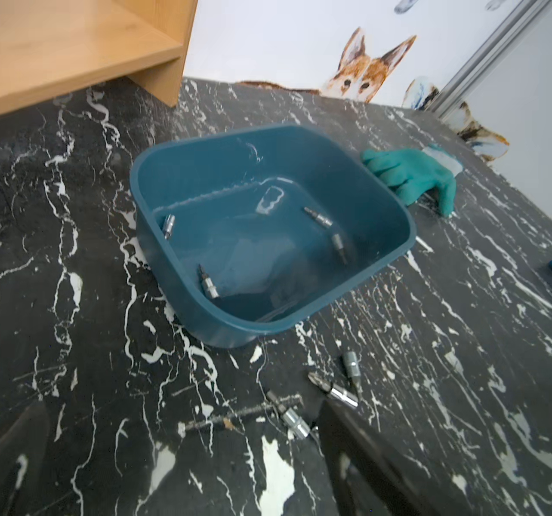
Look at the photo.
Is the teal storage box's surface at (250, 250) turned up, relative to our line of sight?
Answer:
Yes.
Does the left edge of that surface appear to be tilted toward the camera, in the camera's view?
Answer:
Yes.
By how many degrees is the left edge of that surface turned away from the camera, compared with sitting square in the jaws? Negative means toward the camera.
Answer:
-13
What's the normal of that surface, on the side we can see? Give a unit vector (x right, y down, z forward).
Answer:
x=0.45, y=-0.55, z=-0.70
